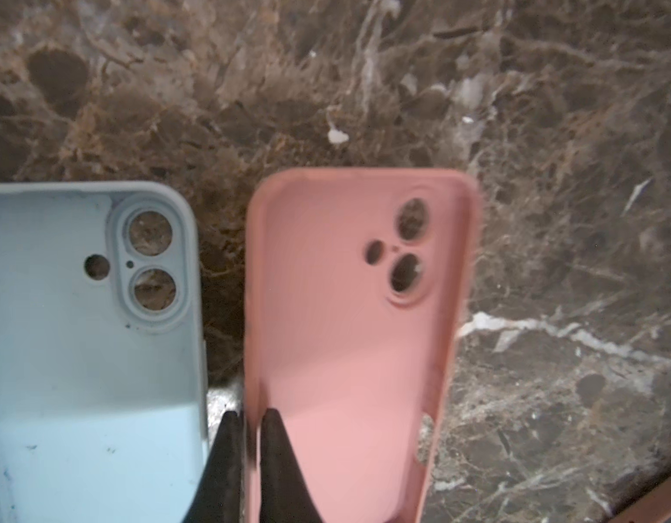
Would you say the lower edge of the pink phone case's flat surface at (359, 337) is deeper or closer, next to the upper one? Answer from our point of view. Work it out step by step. Normal (right, down, forward): [0.47, 0.20, -0.86]
Result: deeper
